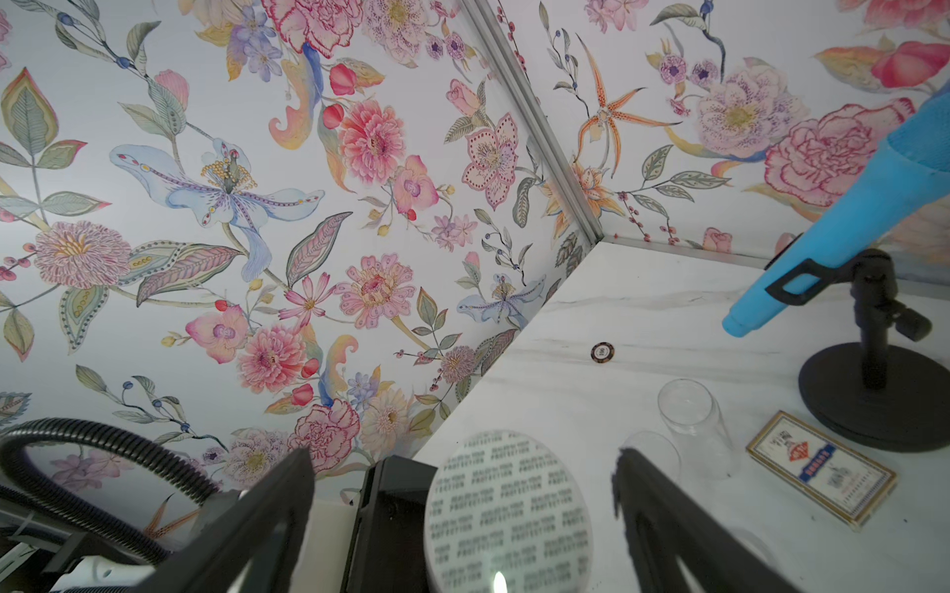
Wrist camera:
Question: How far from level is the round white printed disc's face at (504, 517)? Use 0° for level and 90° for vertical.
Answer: 40 degrees

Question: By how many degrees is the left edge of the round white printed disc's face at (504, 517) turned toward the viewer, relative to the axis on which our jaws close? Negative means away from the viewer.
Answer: 2

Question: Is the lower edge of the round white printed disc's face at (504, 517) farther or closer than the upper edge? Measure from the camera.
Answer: closer

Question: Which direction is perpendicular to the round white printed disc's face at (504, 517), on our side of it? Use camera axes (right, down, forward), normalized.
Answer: x=0.05, y=-0.65, z=-0.76

